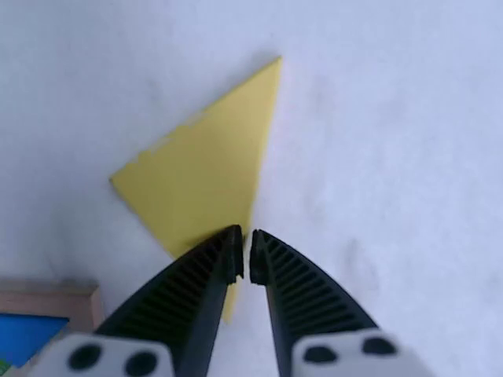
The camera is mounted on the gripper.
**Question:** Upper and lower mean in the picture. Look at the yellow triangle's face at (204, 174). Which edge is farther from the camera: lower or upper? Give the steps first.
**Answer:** Normal (right, down, forward): (-0.04, 0.31, -0.95)
Result: lower

